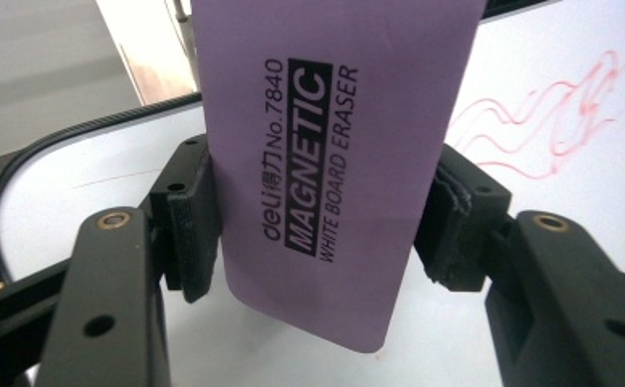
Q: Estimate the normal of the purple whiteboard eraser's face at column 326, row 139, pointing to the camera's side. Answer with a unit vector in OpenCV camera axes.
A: x=-0.30, y=0.44, z=-0.85
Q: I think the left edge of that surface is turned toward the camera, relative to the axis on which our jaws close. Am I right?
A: Nope
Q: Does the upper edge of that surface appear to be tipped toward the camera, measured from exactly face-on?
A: Yep
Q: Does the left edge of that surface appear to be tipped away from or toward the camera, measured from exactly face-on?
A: Away
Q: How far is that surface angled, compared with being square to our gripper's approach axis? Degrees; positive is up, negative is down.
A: -11
